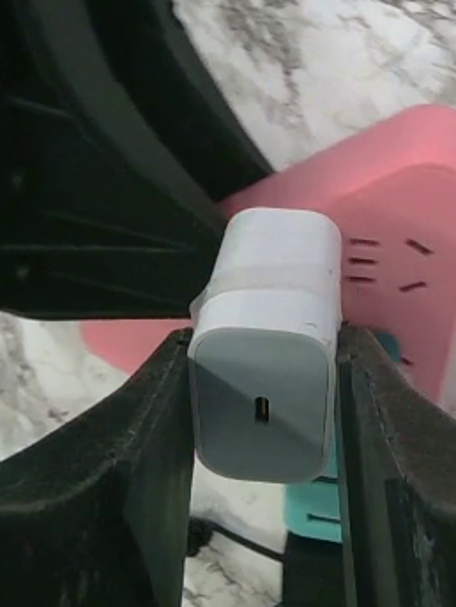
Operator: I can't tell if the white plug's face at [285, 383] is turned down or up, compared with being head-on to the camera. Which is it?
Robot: Down
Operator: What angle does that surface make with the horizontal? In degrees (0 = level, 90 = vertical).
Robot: 45°
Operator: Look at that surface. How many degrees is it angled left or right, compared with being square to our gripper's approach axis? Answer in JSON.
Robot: {"direction": "left", "degrees": 4}
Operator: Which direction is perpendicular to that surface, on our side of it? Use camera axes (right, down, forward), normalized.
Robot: (-0.16, 0.53, -0.84)
